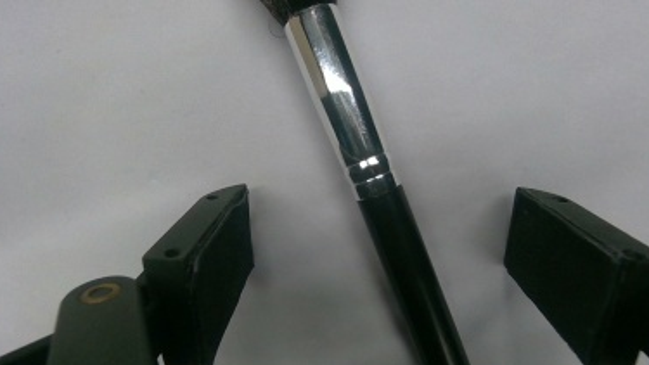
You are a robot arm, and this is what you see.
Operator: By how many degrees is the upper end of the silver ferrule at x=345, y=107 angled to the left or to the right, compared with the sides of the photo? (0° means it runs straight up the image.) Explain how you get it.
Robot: Ends: upper x=304, y=10; lower x=381, y=194
Result: Left by 22°.
